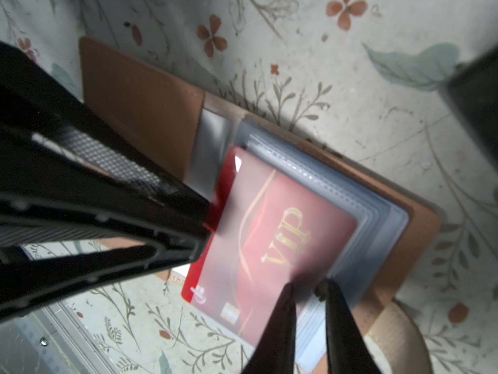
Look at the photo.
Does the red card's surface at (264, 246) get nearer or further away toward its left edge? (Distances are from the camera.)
Further away

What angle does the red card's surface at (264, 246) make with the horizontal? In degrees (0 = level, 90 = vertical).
6 degrees

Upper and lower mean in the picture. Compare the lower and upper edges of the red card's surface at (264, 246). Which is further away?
The lower edge

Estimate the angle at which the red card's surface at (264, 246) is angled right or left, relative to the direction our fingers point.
Left by 14 degrees

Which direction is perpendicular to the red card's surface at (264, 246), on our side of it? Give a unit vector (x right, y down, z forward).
x=-0.48, y=0.27, z=-0.83

